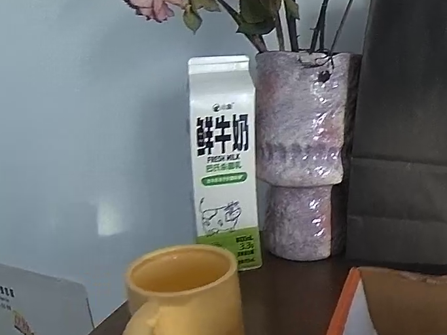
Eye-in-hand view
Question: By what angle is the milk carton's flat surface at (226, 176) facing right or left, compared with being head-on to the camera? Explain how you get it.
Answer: Normal (right, down, forward): [0.16, 0.18, -0.97]
Result: Right by 10 deg

